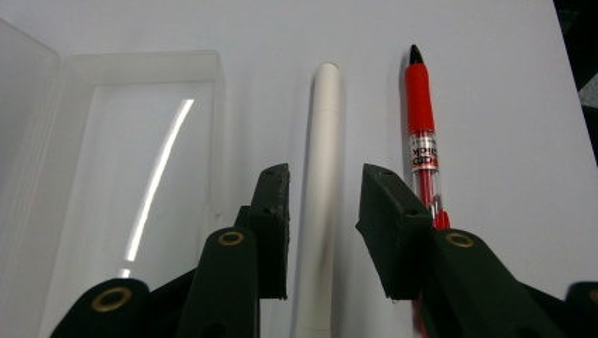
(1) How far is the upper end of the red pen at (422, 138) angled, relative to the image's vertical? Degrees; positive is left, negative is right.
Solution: 7
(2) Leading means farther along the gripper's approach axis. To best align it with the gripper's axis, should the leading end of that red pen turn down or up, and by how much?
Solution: Turn it down by 51°
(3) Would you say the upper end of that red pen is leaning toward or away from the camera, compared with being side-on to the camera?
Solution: Away
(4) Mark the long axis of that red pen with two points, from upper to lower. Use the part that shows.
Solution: (411, 45) and (432, 229)
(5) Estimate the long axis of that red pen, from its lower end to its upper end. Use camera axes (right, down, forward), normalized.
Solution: x=0.05, y=-0.93, z=0.36
